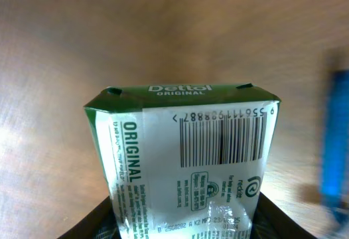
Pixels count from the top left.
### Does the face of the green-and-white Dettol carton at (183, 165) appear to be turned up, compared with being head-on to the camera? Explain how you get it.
Normal (right, down, forward): [0.07, 0.34, -0.94]
Result: no

